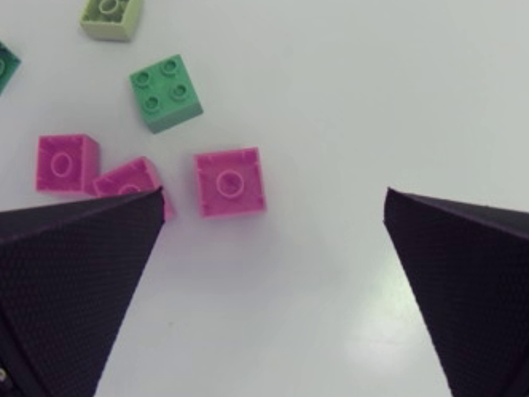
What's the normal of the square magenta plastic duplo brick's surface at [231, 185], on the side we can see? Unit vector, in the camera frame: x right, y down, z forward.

[-0.03, -0.13, -0.99]

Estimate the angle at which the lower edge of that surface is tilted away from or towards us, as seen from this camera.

Towards by 10 deg

